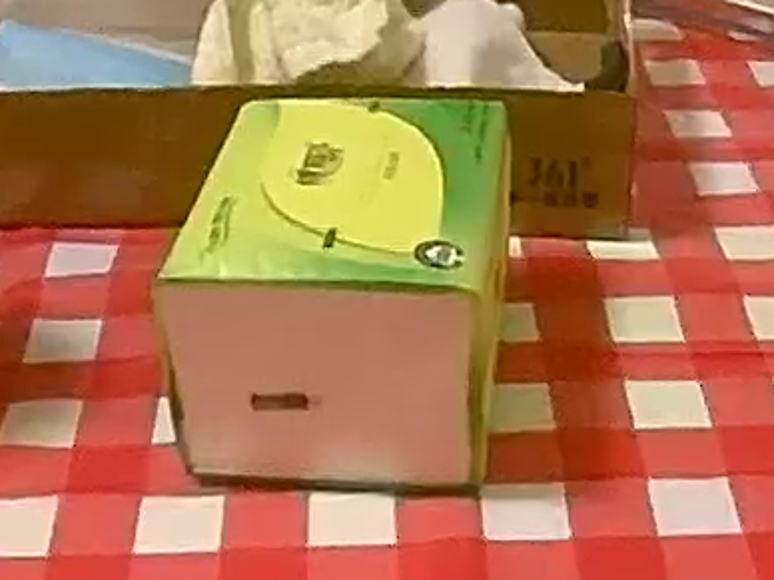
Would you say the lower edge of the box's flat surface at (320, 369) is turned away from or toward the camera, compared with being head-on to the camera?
away from the camera
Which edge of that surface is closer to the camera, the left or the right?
the right edge
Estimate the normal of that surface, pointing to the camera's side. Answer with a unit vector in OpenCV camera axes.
x=-0.12, y=0.53, z=-0.84
